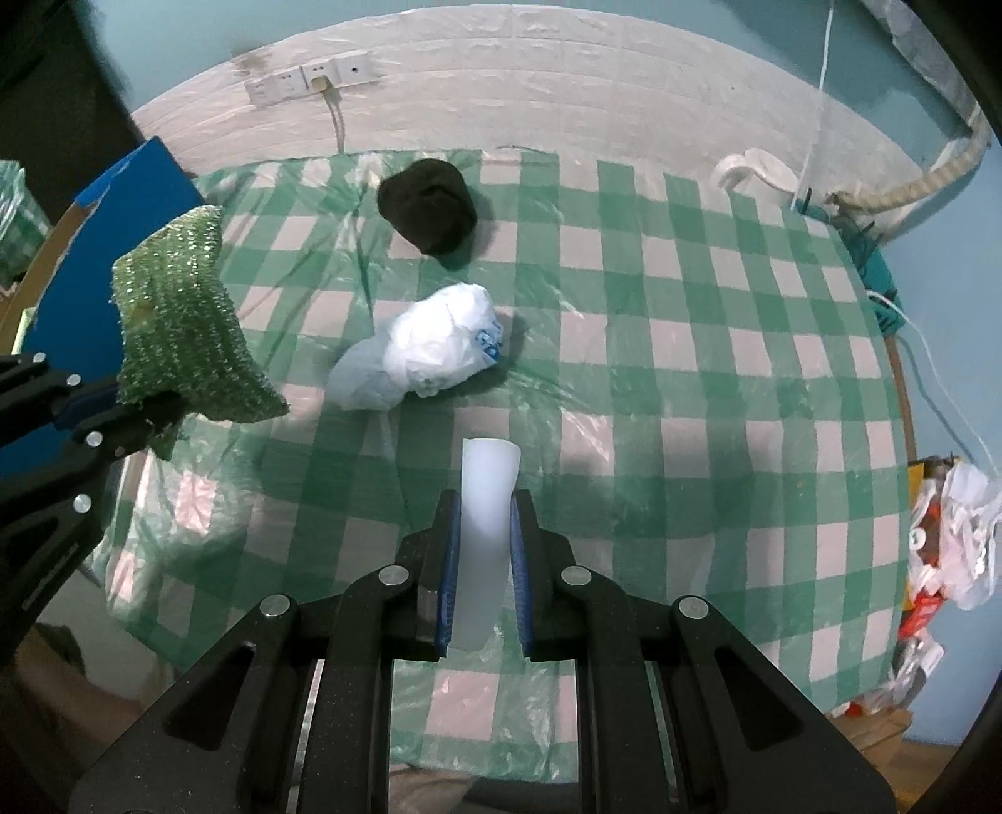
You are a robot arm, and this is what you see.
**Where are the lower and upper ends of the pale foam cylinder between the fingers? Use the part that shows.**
(477, 651) and (490, 438)

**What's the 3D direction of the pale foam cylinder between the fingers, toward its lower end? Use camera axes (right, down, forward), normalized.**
x=-0.05, y=0.96, z=-0.26

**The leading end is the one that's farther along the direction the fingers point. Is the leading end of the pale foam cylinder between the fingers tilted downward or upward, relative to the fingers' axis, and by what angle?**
60° upward

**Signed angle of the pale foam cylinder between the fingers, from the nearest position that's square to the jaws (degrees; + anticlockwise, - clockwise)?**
-4

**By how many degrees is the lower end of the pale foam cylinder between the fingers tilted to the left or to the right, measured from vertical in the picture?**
4° to the left

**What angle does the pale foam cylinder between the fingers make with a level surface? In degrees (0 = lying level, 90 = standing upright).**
4°

